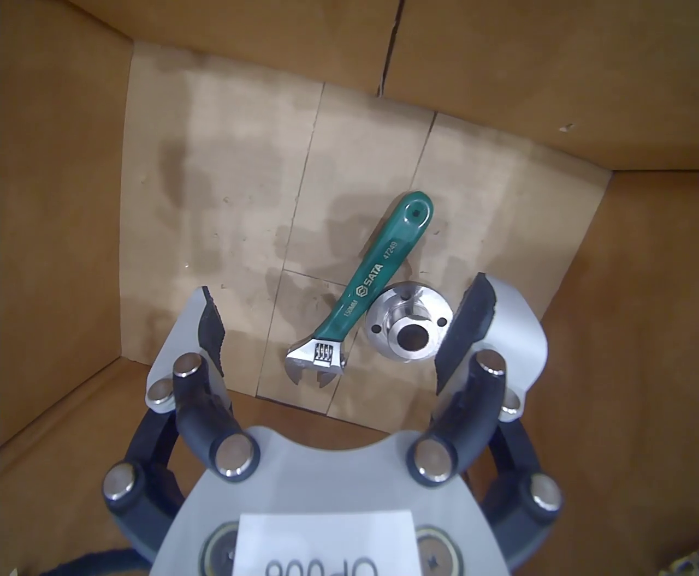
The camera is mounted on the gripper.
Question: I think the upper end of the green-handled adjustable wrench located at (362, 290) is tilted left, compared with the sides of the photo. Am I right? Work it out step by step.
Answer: Ends: upper (425, 194); lower (299, 386)
Result: no

